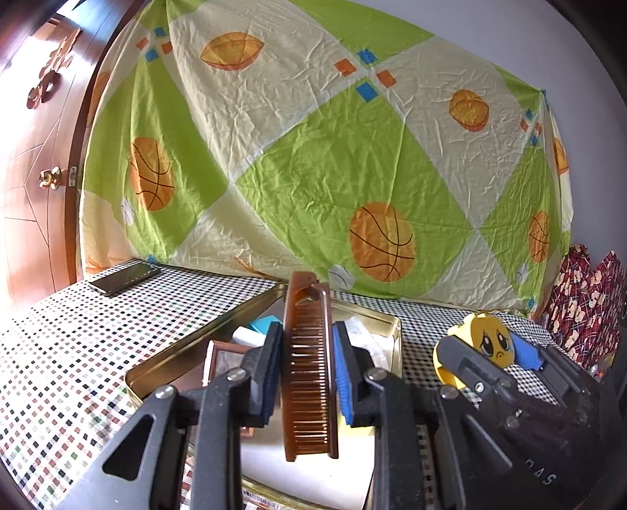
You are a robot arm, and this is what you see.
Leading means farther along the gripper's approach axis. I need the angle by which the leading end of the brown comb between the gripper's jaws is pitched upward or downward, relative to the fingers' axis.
41° up
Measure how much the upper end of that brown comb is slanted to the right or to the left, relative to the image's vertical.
1° left
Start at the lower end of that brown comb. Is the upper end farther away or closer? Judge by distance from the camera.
farther away
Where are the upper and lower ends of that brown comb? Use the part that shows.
(307, 271) and (311, 461)
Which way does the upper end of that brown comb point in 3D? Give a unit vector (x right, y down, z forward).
[-0.03, -0.80, 0.60]
